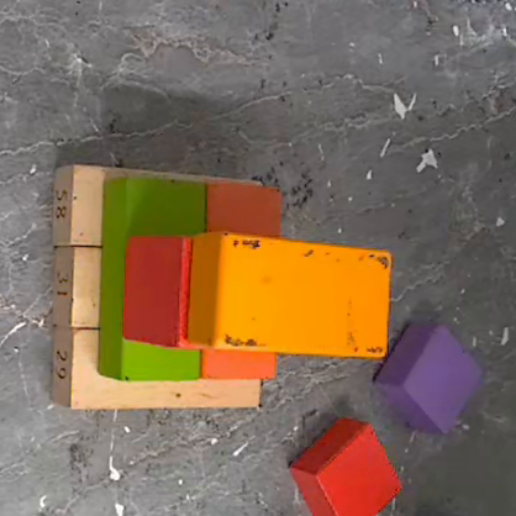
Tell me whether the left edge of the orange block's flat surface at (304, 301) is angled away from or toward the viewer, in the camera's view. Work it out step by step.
Normal (right, down, forward): (0.64, -0.01, -0.77)
Result: Toward the viewer
